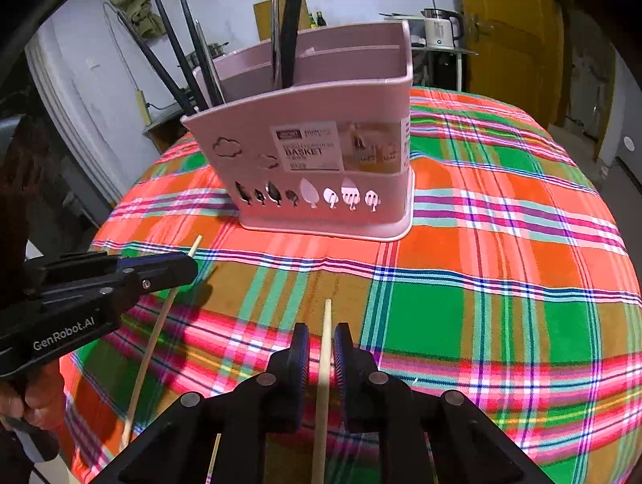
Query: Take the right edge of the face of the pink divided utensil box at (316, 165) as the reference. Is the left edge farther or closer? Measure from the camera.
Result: Farther
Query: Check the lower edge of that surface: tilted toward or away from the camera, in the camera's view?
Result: Away from the camera
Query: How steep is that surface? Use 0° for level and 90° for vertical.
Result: 88 degrees
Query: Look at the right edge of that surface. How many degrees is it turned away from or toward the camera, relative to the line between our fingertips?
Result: 16 degrees toward the camera
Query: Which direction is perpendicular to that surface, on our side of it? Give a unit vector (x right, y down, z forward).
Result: x=-0.27, y=0.80, z=-0.54
